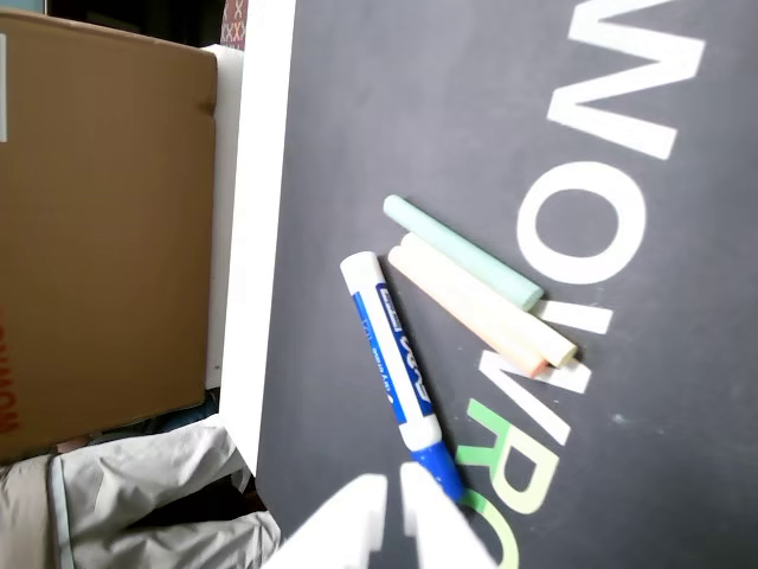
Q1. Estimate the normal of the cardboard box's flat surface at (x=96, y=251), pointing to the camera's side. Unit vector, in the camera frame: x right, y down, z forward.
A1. (0.56, 0.35, -0.75)

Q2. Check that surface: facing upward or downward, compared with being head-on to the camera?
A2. Downward

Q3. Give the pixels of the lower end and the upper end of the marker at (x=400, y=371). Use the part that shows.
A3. (x=452, y=506) and (x=353, y=254)

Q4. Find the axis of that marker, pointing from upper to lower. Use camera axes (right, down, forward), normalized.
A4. (0.36, 0.90, -0.26)

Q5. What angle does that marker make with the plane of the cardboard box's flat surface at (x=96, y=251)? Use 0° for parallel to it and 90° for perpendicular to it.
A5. 45 deg

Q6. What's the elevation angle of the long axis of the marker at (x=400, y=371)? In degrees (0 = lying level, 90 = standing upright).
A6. 2 deg

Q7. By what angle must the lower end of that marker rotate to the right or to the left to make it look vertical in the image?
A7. Turn it to the left by 21 deg

